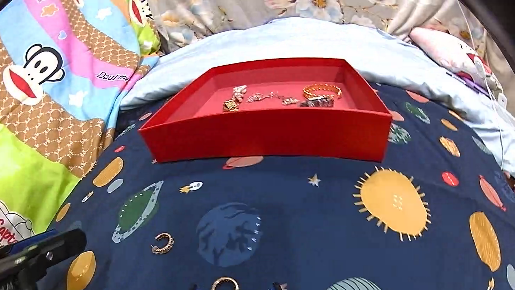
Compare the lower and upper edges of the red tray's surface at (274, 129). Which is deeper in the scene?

the lower edge

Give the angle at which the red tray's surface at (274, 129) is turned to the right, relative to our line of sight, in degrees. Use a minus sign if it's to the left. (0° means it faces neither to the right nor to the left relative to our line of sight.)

-7

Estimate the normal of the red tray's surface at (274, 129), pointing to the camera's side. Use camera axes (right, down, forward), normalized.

[-0.16, 0.58, -0.80]

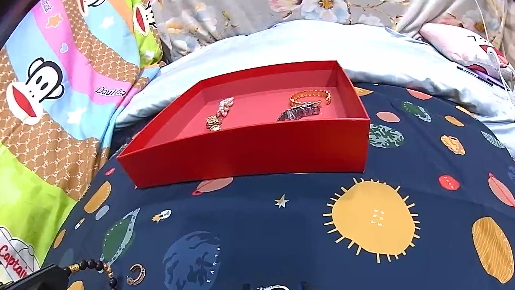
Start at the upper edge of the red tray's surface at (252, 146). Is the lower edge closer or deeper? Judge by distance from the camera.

deeper

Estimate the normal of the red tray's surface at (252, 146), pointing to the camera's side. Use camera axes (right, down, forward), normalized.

[-0.18, 0.57, -0.81]

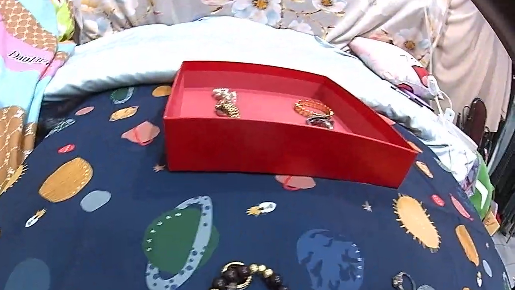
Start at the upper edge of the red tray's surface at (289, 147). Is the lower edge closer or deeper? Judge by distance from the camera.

deeper

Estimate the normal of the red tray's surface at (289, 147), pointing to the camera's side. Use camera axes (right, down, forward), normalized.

[0.17, 0.53, -0.83]

